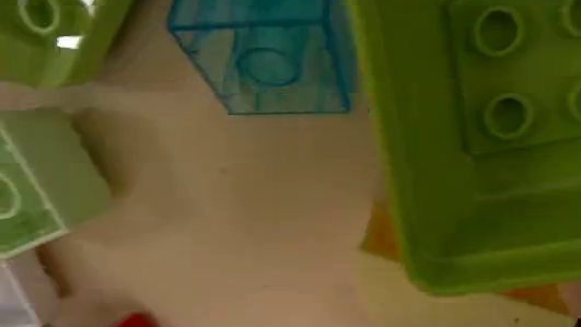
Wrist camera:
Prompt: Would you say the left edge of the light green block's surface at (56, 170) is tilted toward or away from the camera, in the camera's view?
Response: Toward the camera

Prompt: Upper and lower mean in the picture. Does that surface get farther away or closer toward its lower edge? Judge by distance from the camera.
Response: Closer

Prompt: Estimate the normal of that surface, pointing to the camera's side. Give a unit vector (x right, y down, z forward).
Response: (0.87, -0.35, -0.35)

